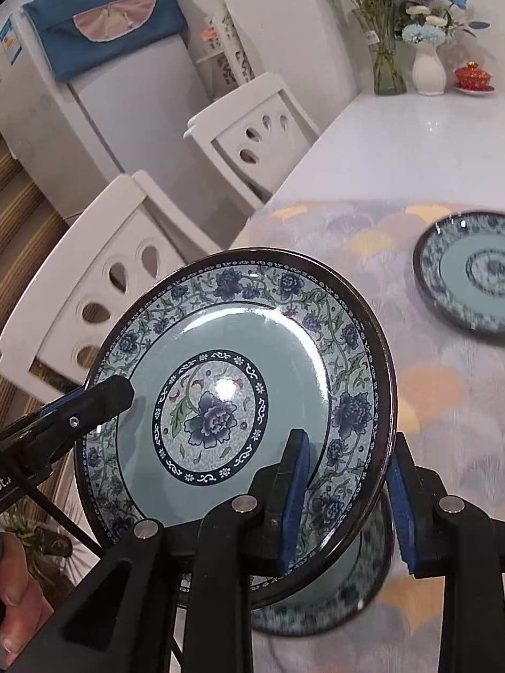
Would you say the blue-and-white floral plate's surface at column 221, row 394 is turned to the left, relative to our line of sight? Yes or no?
yes

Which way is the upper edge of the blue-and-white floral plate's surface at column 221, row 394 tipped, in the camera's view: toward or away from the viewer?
away

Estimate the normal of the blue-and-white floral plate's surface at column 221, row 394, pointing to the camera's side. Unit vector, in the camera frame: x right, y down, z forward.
x=-0.46, y=-0.40, z=-0.79

